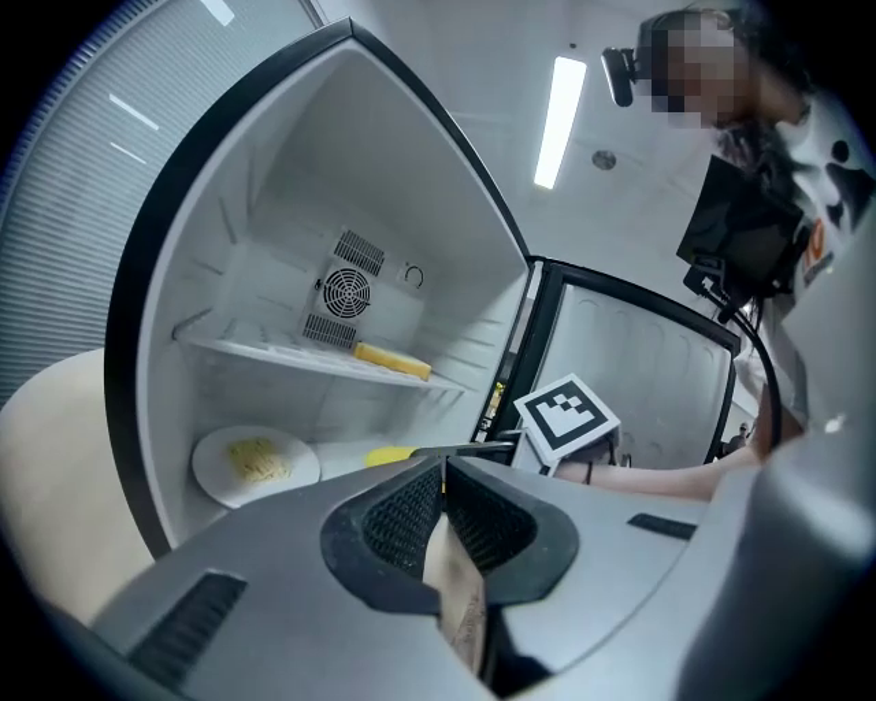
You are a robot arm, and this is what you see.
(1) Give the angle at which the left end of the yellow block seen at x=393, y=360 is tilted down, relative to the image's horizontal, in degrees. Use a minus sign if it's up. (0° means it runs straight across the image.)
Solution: -17
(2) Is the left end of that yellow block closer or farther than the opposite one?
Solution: Closer
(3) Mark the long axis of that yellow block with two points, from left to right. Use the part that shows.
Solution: x=355, y=348 and x=430, y=371
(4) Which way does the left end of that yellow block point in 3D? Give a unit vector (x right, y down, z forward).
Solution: (-0.87, -0.30, -0.39)
